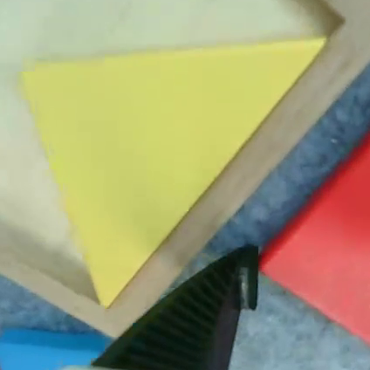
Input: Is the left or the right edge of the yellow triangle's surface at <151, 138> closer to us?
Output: The right edge.
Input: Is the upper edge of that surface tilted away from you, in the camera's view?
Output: No.
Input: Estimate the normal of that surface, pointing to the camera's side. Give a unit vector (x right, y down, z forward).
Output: (-0.22, 0.42, -0.88)
